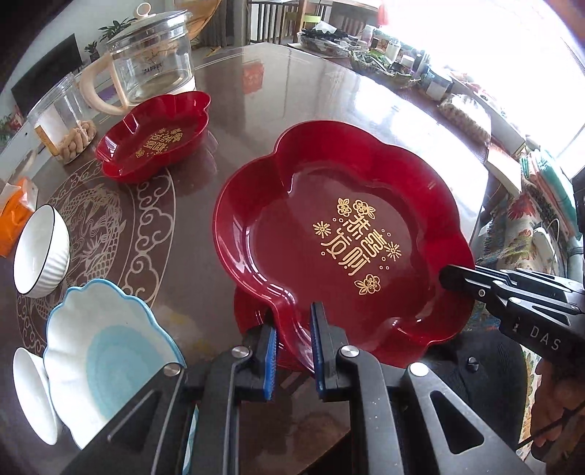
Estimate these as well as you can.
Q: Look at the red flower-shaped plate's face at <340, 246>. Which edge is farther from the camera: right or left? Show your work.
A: Normal (right, down, forward): [0.13, -0.35, -0.93]
Result: the right edge
